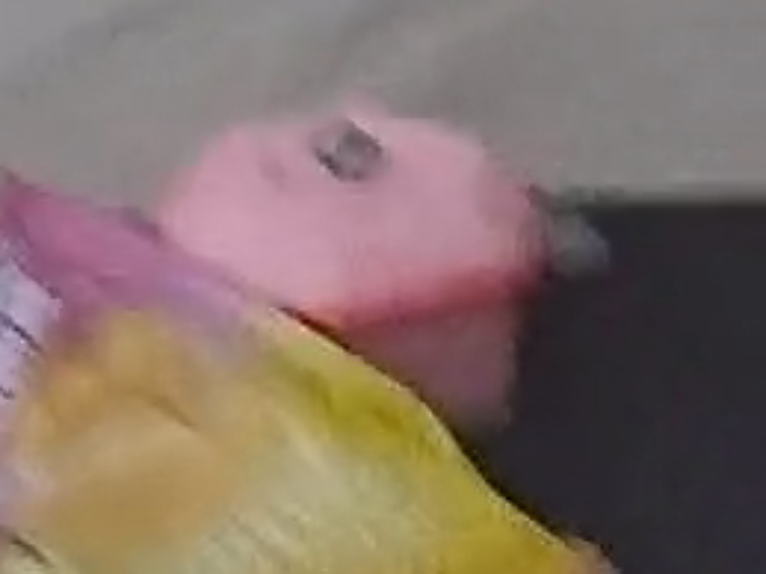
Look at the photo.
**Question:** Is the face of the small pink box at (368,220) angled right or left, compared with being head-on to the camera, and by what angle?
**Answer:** 3 deg right.

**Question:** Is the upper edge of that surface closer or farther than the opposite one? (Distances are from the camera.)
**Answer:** Farther.

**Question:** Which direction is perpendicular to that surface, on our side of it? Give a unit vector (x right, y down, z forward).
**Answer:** [0.04, -0.73, -0.68]

